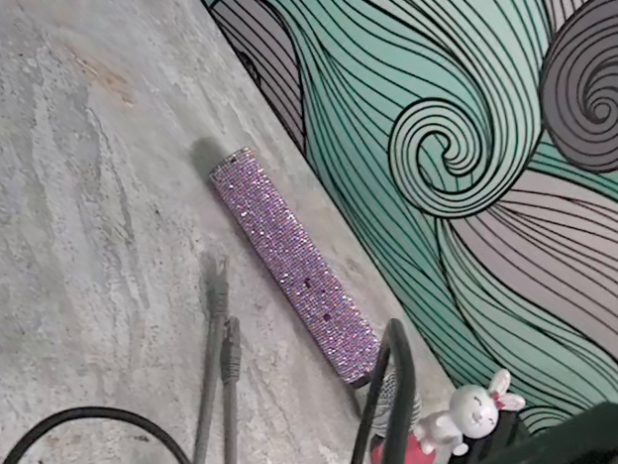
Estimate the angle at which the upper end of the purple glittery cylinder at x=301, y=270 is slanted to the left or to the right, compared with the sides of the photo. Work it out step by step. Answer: Ends: upper x=228, y=157; lower x=369, y=376
Result: To the left by 33°.
